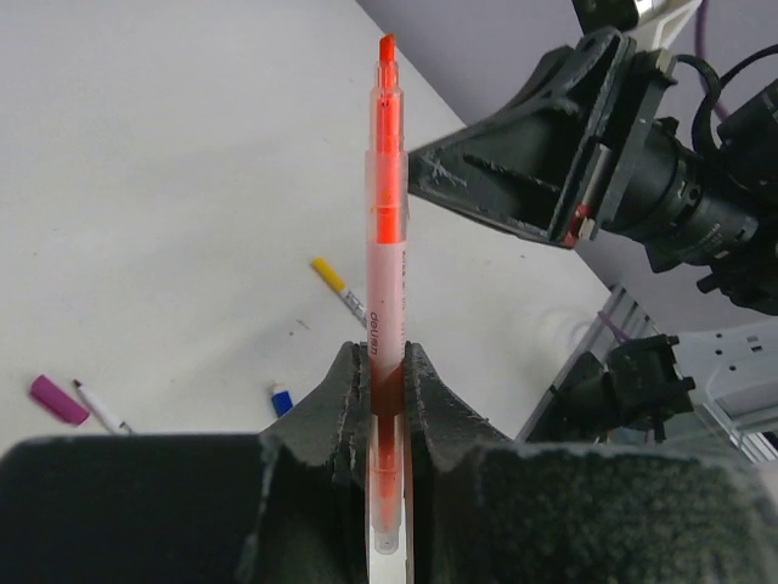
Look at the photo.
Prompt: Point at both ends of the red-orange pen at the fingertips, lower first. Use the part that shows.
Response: [385, 552] and [388, 35]

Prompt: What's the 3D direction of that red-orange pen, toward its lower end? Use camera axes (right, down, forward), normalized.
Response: (-0.01, 0.97, 0.24)

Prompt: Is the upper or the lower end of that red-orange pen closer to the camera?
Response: Upper.

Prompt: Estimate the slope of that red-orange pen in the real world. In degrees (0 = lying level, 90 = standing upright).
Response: 40°.

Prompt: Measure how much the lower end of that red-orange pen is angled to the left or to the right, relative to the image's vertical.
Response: 0°.

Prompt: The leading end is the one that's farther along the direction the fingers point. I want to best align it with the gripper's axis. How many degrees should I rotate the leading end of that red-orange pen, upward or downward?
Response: Turn it down by 54°.

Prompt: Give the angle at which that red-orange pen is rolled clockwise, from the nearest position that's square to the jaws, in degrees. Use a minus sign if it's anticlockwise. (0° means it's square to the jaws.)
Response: 0

